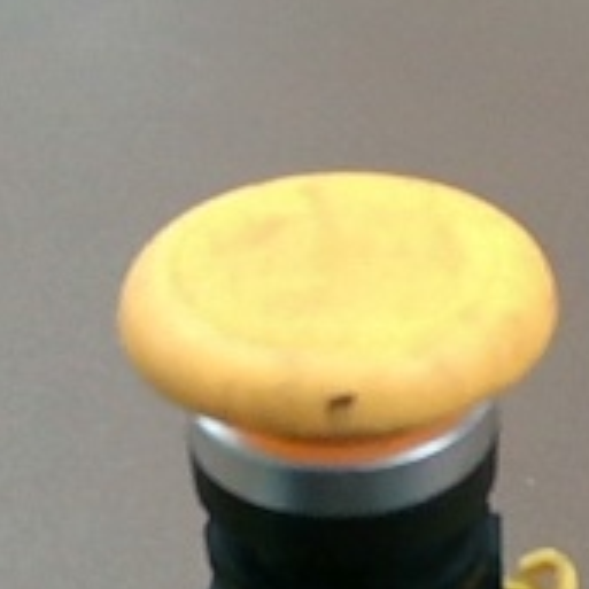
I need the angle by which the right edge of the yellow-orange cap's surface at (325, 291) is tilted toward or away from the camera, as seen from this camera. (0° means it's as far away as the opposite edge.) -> Toward the camera by 6°.
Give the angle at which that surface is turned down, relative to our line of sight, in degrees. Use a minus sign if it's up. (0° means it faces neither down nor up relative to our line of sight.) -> -56
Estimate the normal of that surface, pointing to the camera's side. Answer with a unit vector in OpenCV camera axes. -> x=-0.07, y=-0.83, z=-0.55
